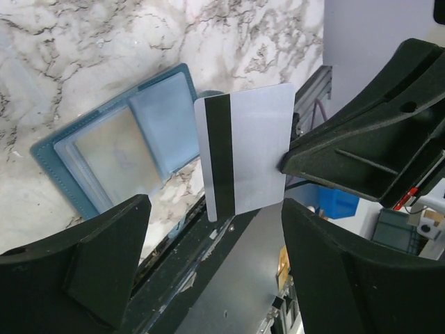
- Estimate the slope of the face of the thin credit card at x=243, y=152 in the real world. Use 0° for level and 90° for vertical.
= 38°
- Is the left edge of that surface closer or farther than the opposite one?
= closer
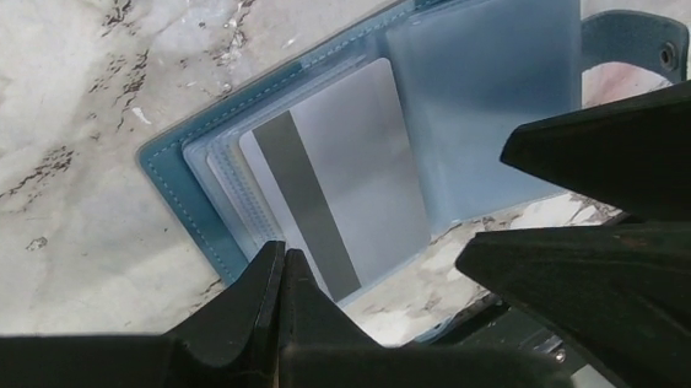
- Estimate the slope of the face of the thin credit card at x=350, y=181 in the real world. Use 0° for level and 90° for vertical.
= 1°
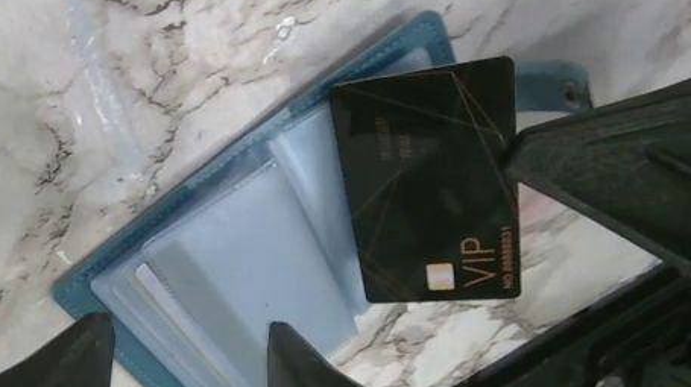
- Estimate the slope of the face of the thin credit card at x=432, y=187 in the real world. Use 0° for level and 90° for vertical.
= 47°
